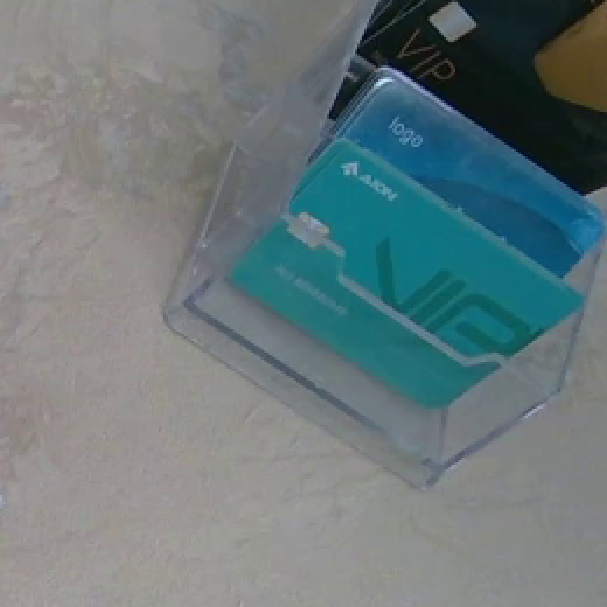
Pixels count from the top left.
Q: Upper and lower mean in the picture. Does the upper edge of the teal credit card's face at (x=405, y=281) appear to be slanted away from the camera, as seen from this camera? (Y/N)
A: N
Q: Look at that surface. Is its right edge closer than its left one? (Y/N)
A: N
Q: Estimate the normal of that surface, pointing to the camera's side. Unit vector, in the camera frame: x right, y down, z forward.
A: (0.16, 0.56, -0.81)
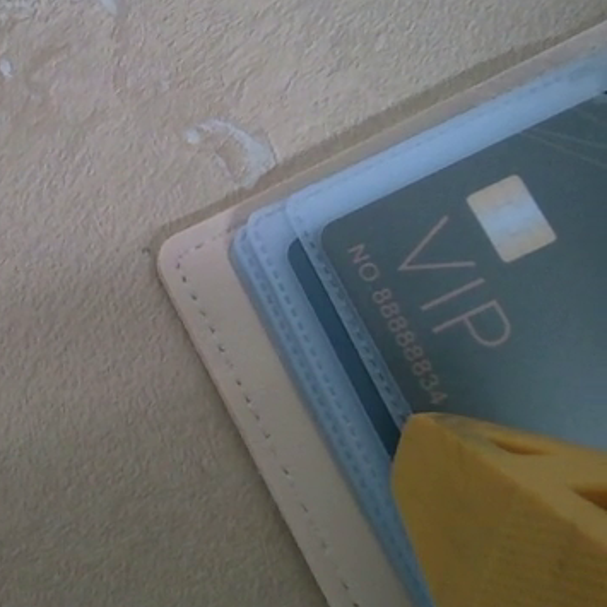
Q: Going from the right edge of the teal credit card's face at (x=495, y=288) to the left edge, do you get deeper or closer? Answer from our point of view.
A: Closer.
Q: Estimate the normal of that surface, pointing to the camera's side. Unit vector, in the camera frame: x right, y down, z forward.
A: (0.32, 0.01, -0.95)
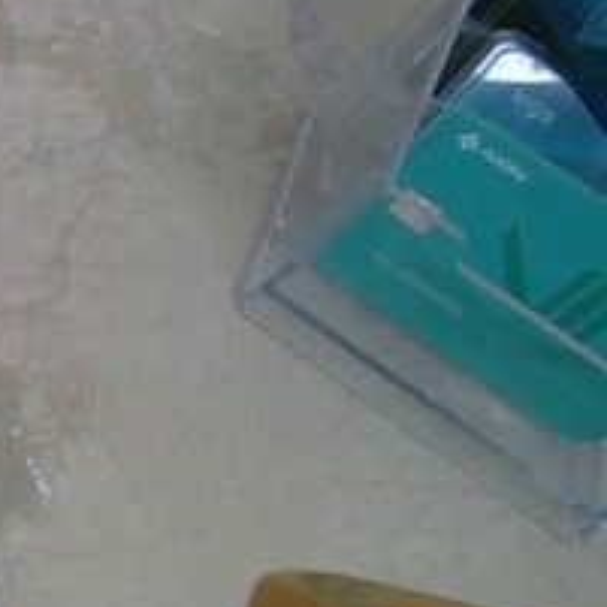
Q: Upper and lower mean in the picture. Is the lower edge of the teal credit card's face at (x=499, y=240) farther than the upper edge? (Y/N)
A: Y
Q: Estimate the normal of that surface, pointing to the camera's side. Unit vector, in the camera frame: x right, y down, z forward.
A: (0.04, 0.49, -0.87)
